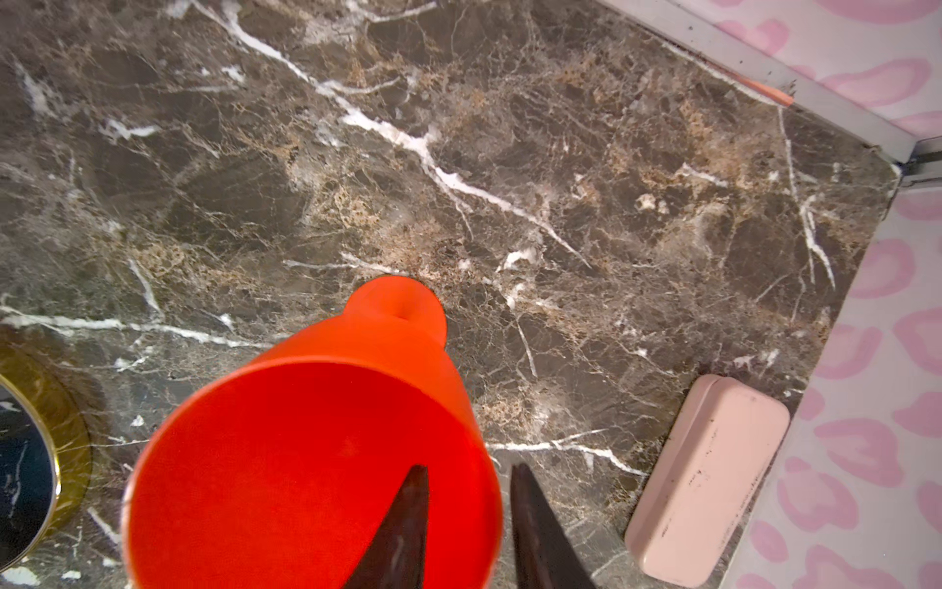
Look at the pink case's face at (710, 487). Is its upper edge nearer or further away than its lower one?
Nearer.
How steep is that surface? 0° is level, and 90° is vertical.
2°.
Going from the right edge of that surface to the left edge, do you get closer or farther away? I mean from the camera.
Closer.
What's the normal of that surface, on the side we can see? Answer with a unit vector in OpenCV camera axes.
x=0.11, y=0.15, z=-0.98
